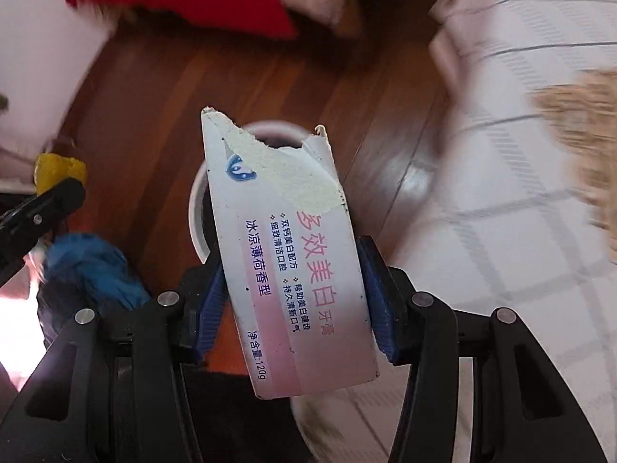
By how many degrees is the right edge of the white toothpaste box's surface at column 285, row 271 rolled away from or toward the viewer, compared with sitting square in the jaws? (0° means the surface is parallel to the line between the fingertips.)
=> 2° toward
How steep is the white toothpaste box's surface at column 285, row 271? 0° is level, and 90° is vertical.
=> 20°
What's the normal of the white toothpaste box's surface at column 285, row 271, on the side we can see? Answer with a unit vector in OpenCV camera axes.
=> (0.01, -0.05, -1.00)
